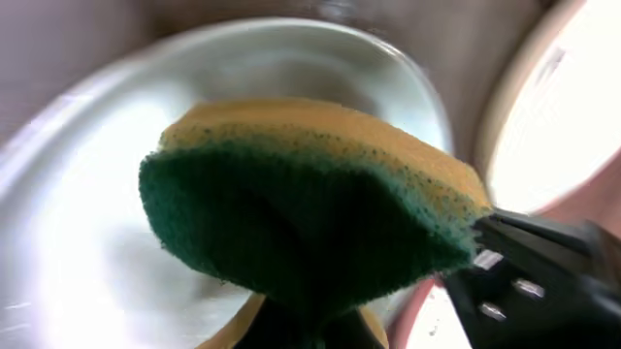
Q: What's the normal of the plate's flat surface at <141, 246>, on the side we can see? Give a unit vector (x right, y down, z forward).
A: [0.46, 0.39, -0.80]
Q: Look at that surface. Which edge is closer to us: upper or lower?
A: Upper.
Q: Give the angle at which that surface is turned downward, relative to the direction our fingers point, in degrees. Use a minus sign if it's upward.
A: 0
